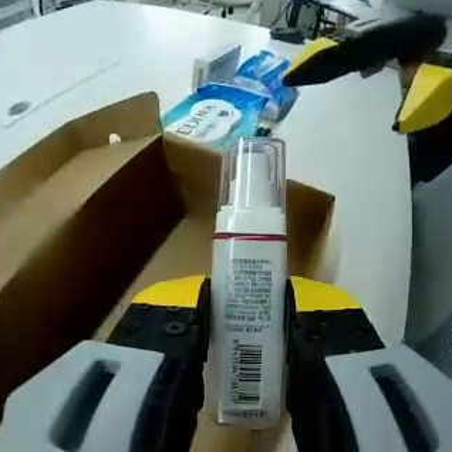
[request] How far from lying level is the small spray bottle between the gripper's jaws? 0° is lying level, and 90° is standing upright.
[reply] 29°
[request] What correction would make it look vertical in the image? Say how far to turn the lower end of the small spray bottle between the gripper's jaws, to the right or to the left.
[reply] turn it to the right by 1°
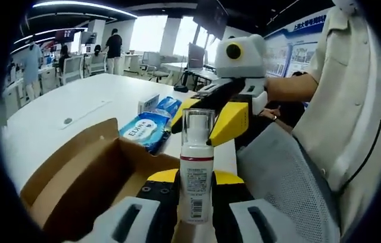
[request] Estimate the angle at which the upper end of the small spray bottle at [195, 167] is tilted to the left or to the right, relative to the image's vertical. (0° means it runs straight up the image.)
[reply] to the right by 1°
